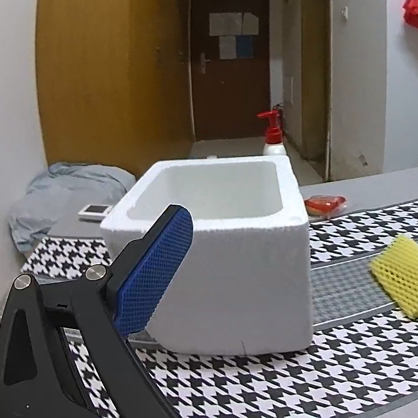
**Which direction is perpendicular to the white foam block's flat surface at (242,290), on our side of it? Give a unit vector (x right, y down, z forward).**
x=-0.14, y=0.46, z=-0.88

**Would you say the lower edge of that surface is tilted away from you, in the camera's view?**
yes

